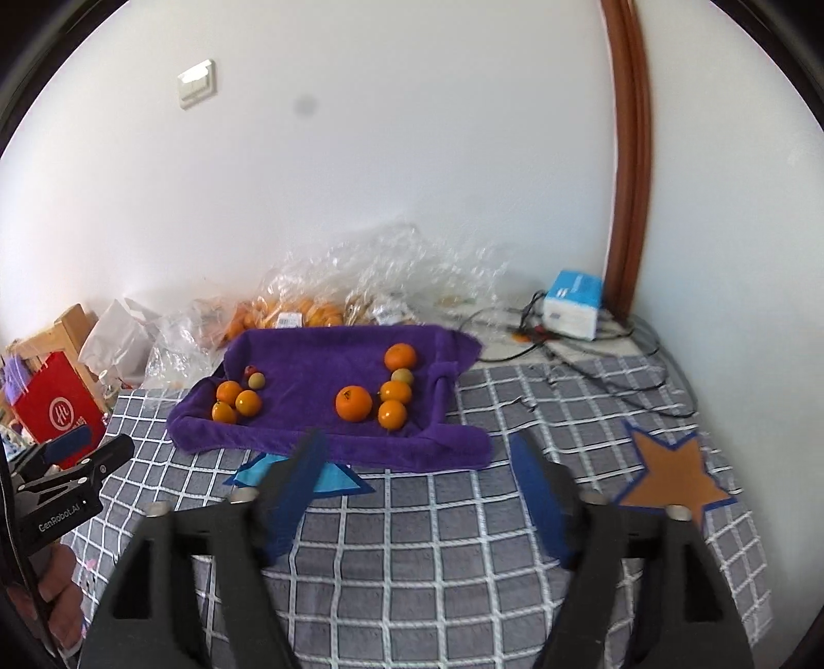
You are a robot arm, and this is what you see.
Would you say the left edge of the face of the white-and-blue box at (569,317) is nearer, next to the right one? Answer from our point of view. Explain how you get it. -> Normal (right, down, forward): x=-0.58, y=0.42, z=-0.70
Result: no
